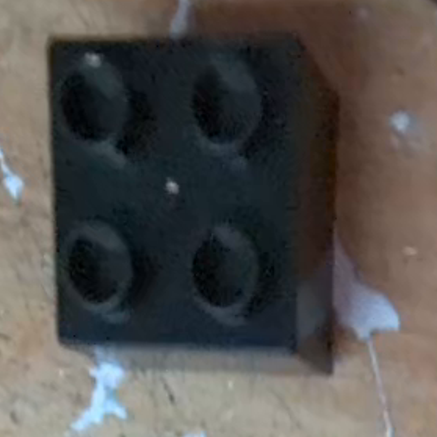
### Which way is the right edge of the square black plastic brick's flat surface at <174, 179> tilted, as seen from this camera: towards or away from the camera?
towards

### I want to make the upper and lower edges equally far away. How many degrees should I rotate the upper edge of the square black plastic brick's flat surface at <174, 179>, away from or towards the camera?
turn it towards the camera by 14 deg

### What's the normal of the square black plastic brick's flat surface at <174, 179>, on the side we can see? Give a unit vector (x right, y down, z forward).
(-0.29, -0.21, -0.94)

